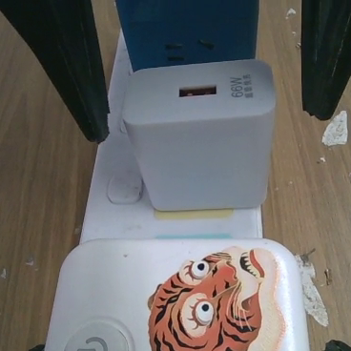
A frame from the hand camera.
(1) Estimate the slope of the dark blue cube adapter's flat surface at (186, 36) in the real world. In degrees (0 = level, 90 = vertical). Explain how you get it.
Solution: Normal (right, down, forward): [-0.02, 0.77, -0.63]
Up: [-0.14, -0.60, -0.78]
Result: 88 degrees.
